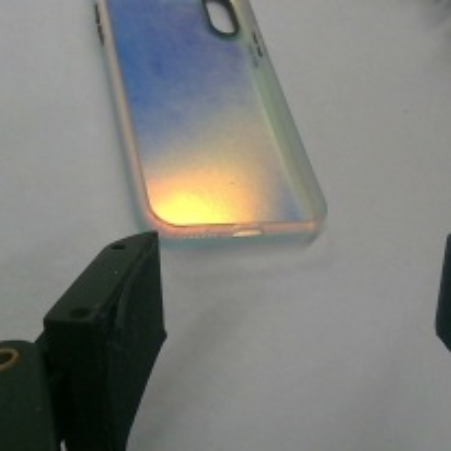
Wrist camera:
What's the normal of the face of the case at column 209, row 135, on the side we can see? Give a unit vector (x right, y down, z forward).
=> x=0.30, y=-0.50, z=-0.81
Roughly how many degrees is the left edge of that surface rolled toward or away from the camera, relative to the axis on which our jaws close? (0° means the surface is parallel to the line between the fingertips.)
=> Toward the camera by 21 degrees.
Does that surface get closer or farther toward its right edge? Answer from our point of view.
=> Farther.
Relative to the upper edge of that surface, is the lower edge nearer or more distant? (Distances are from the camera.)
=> Nearer.
